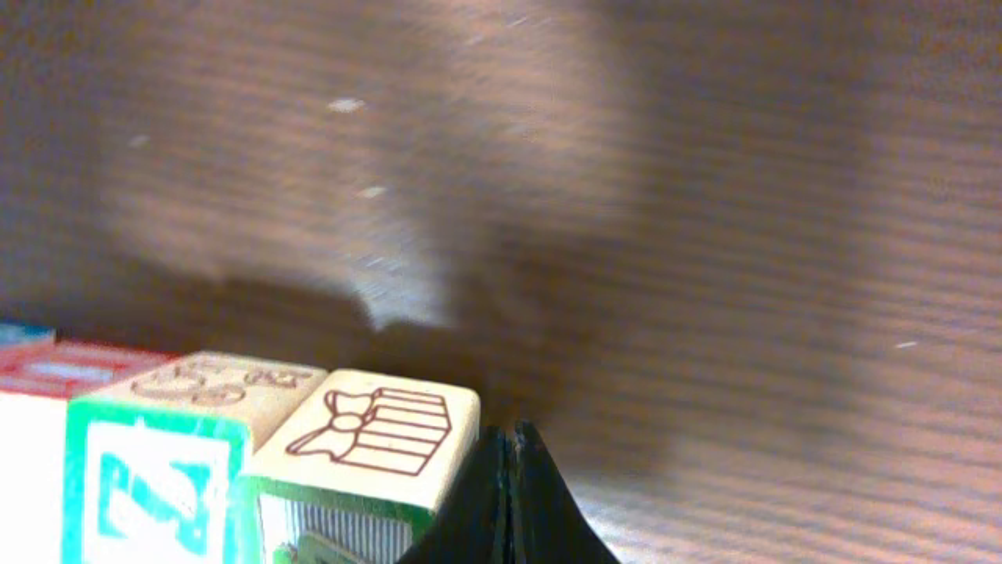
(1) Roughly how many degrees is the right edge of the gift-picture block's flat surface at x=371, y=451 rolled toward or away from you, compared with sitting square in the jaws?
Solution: 5 degrees away from me.
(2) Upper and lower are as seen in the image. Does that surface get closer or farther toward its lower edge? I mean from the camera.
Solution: Closer.
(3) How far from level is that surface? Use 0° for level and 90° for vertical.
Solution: 79 degrees.
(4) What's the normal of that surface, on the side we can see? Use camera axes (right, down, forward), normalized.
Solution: [0.10, -0.95, -0.28]
